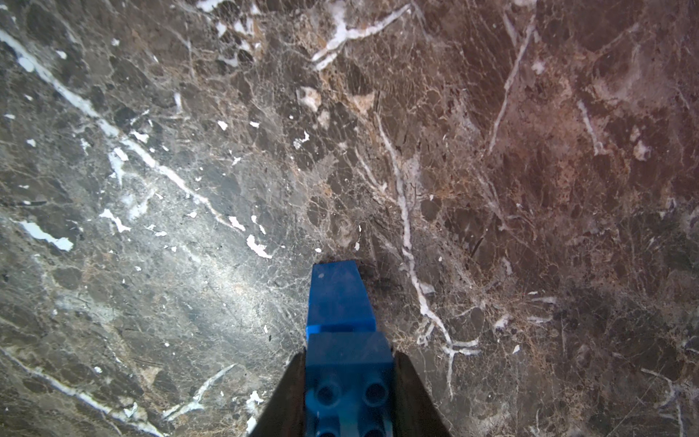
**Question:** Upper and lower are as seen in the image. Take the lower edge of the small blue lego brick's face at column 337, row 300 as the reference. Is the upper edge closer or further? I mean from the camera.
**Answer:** further

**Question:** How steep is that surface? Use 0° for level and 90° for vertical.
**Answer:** 89°

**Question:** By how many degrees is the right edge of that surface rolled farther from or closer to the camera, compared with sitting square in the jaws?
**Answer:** 3° closer to the camera

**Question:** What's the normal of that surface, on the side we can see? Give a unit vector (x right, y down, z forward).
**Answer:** [-0.05, -0.98, -0.21]

